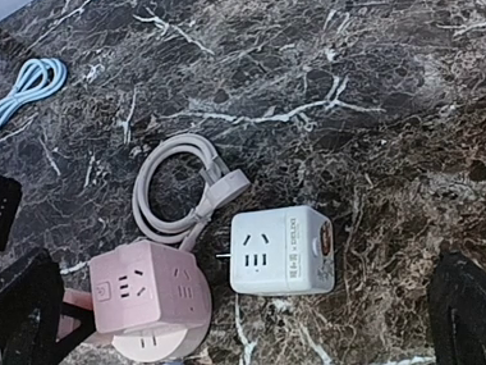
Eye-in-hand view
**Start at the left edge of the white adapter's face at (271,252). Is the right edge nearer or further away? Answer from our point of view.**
nearer

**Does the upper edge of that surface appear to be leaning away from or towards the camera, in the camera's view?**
away

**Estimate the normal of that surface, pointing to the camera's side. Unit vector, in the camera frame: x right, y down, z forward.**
[-0.48, -0.30, -0.82]

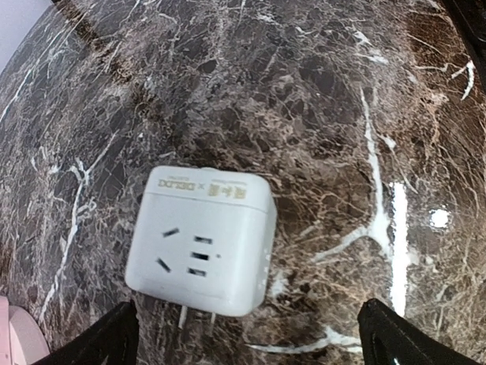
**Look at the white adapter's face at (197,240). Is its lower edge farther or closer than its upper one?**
closer

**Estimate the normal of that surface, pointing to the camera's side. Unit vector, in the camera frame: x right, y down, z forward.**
[-0.20, -0.33, -0.92]

